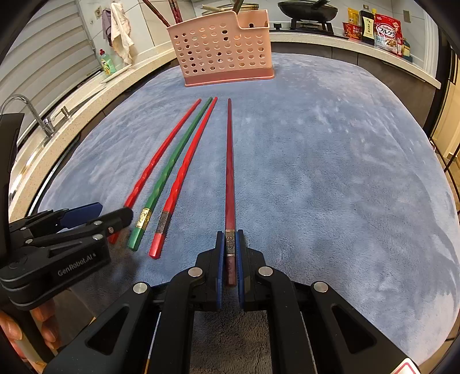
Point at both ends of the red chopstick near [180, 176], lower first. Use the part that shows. [153, 258] and [216, 97]
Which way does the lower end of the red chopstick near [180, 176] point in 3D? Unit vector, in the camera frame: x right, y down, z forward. (-0.15, 0.80, -0.58)
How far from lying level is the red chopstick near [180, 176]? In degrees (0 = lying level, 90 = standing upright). 1 degree
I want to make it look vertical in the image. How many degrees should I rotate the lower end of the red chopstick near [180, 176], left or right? Turn it 21 degrees right
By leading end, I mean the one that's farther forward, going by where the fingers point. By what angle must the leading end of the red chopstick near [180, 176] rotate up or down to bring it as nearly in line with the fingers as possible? Turn it 41 degrees down
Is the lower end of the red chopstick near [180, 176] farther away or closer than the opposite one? Closer
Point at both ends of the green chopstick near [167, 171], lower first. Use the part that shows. [132, 250] and [211, 97]
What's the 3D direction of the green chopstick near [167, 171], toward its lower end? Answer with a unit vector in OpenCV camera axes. (-0.21, 0.80, -0.56)
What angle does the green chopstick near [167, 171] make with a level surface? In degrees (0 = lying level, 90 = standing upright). 0 degrees
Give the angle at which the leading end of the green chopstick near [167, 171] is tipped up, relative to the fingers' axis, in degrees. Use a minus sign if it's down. 43
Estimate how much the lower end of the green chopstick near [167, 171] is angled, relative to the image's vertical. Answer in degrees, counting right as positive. -28
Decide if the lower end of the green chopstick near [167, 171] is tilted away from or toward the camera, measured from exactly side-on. Toward
